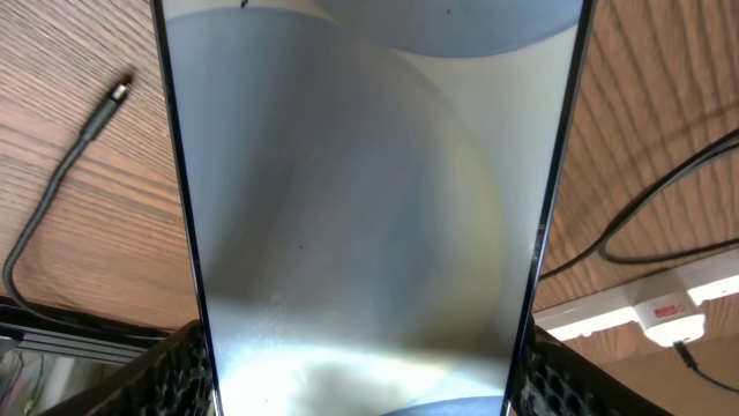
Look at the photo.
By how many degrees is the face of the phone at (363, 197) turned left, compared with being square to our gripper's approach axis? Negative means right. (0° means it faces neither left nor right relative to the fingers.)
2
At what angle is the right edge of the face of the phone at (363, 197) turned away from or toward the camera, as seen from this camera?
toward by 3°
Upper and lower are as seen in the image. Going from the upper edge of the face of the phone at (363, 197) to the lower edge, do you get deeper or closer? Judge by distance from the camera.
deeper
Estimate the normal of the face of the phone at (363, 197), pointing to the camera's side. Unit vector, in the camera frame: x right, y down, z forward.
[-0.04, 0.35, -0.94]
